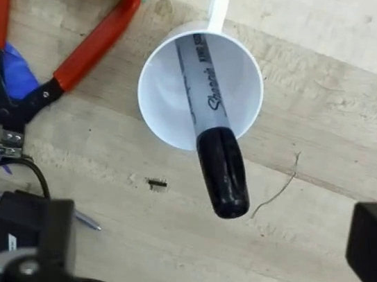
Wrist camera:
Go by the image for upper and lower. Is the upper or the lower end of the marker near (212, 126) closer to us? the lower end
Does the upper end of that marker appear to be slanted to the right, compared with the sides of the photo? nope
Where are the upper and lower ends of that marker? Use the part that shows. (190, 34) and (233, 217)
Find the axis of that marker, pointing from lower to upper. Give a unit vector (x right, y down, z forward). [-0.16, -0.80, 0.58]
